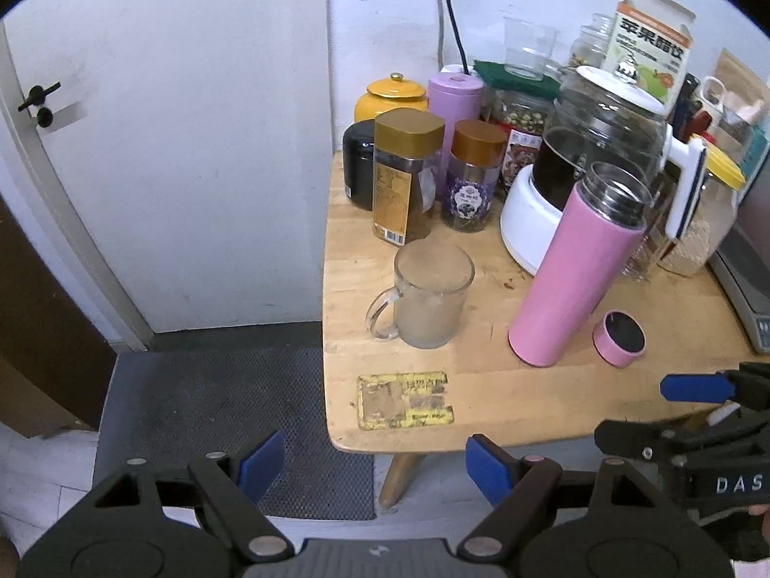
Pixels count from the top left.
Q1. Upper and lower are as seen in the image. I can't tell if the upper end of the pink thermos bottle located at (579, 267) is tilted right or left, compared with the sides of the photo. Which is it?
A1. Right

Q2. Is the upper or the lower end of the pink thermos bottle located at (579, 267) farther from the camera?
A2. The lower end

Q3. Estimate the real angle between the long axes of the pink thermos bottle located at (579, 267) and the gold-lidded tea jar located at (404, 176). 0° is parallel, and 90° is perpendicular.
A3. 2 degrees

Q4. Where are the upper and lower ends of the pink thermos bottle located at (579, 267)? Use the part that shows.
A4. (626, 171) and (523, 360)

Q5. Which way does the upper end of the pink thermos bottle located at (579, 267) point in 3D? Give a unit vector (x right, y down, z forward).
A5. x=0.06, y=-0.69, z=-0.72

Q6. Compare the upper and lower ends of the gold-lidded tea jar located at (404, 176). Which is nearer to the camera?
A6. The upper end

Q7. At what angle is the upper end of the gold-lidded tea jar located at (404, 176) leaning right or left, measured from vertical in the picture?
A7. 4 degrees right

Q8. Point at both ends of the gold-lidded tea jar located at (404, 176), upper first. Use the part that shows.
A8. (409, 108) and (399, 245)

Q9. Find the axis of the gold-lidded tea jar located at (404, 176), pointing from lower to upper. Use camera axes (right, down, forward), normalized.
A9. x=0.03, y=-0.68, z=-0.74

